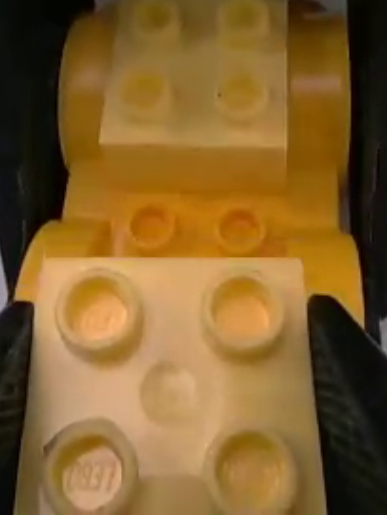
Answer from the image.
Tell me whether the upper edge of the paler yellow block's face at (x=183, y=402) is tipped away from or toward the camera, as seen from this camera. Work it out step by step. Normal (right, down, forward): (0.00, -0.33, -0.94)
Result: away from the camera
